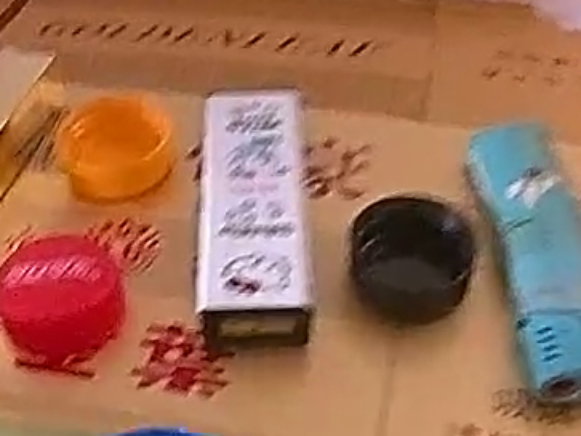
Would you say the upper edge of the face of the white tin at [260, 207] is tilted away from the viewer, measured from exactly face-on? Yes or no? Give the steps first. Normal (right, down, forward): (-0.03, -0.71, -0.70)
Result: yes
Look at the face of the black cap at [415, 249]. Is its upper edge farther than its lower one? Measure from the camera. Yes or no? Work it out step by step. Normal (right, down, forward): (-0.08, -0.59, -0.81)
Result: yes
